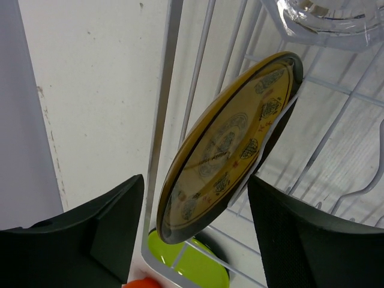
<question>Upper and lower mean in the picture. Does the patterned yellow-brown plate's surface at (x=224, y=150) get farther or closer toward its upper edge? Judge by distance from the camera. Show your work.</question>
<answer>Normal (right, down, forward): (0.71, 0.53, -0.46)
Result: Closer</answer>
